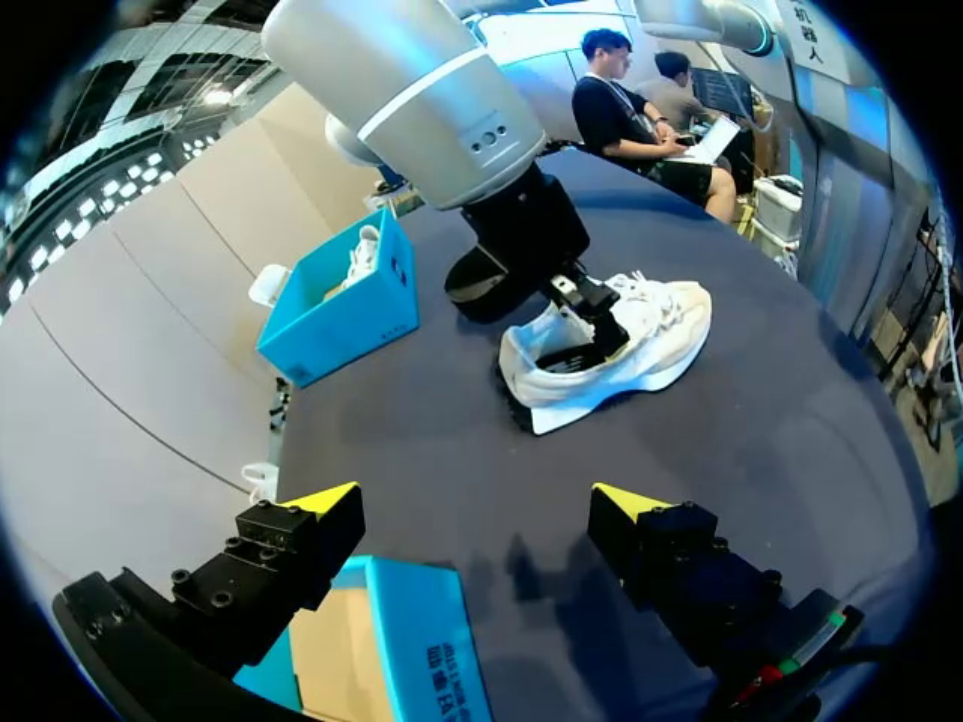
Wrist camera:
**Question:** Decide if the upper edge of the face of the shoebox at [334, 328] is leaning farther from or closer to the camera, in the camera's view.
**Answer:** Closer.

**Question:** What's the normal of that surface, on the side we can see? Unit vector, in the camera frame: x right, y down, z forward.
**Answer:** [0.24, 0.71, -0.67]

